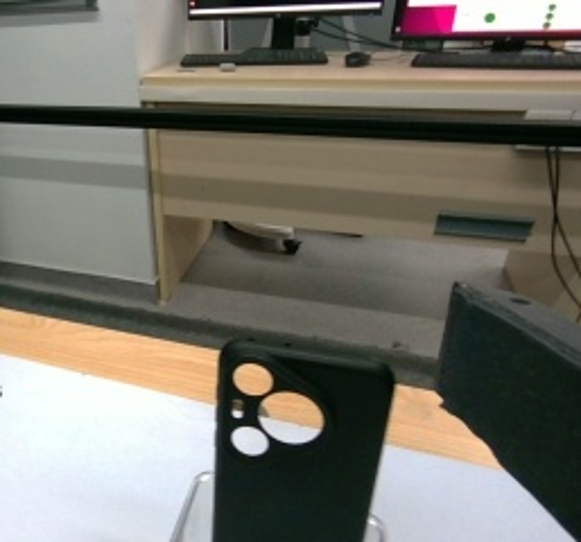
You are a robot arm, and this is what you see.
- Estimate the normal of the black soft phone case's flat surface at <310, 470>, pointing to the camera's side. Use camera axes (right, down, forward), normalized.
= [-0.06, 0.36, -0.93]
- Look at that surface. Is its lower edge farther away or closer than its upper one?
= farther away
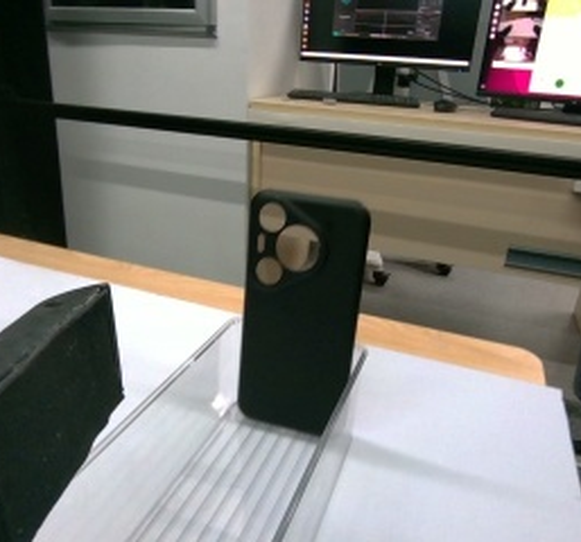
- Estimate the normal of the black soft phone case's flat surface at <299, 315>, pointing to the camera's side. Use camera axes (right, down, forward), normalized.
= [-0.28, 0.25, -0.92]
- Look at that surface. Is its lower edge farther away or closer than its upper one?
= farther away
